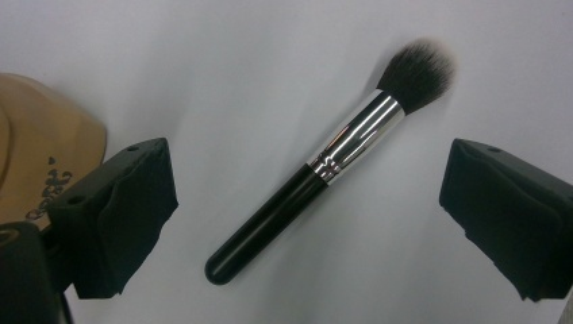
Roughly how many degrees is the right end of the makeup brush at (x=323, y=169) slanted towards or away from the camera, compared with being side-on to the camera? towards by 2°
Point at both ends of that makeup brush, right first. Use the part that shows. (x=444, y=49) and (x=209, y=279)
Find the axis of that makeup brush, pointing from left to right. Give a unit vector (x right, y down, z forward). [0.70, -0.70, -0.10]
